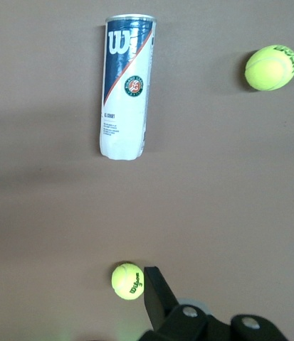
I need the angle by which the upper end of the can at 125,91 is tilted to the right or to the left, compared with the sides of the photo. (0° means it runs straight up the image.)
right by 4 degrees
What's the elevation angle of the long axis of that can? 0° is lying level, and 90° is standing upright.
0 degrees
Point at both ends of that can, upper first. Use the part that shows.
130,14 and 120,159
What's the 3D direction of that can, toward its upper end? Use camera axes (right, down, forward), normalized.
x=0.10, y=-0.95, z=-0.30
